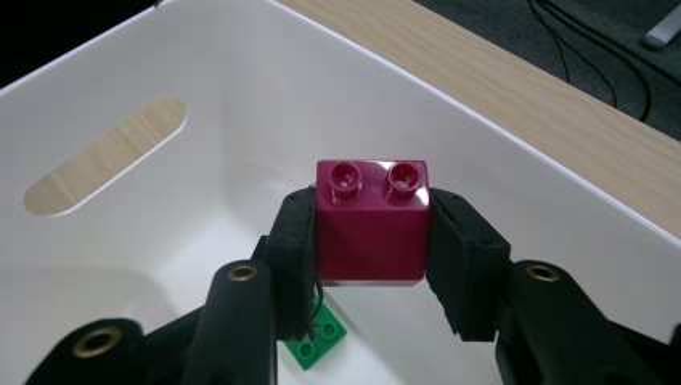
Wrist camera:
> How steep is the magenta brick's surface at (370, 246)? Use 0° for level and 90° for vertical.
48°
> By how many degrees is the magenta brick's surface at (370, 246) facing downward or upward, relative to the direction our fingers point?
2° downward
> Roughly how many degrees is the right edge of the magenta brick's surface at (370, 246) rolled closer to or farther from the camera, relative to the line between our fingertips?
3° closer to the camera
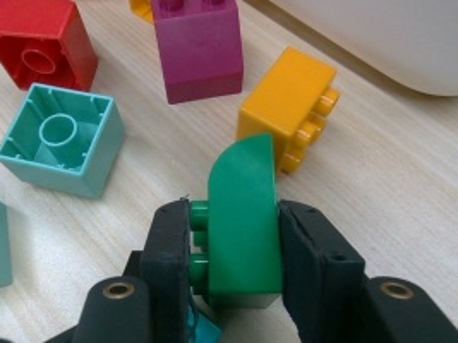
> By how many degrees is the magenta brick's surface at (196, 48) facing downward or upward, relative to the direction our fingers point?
7° downward
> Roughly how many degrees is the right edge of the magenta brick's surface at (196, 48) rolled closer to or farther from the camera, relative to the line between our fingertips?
5° farther from the camera
